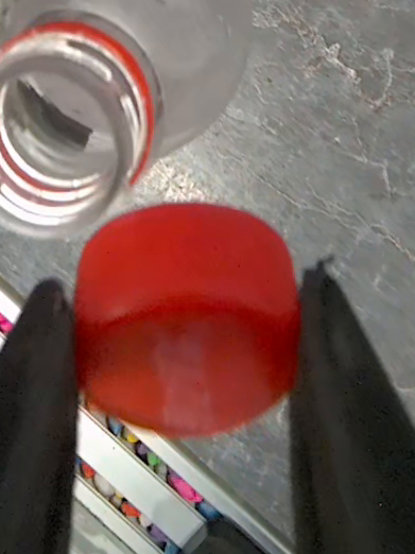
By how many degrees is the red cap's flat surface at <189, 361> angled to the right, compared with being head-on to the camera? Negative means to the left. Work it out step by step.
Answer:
Normal (right, down, forward): [0.04, 0.69, -0.73]
Result: 1
